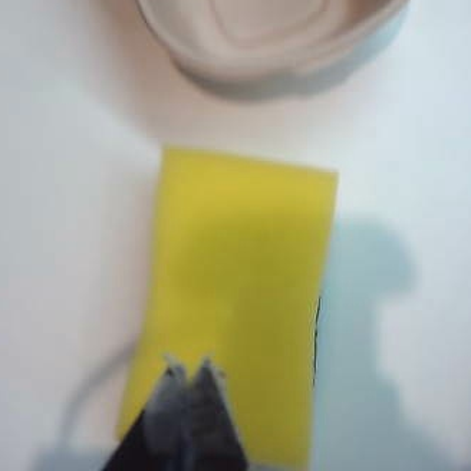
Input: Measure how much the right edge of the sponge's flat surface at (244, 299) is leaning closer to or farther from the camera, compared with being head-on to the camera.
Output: closer by 6 degrees
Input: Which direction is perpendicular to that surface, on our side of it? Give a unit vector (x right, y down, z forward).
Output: x=-0.12, y=-0.11, z=-0.99
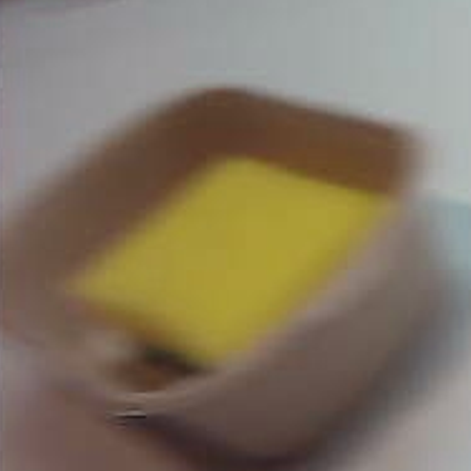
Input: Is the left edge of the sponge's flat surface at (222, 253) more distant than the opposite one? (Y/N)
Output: Y
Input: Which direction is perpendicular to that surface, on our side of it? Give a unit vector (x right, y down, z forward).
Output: x=-0.56, y=-0.68, z=-0.47
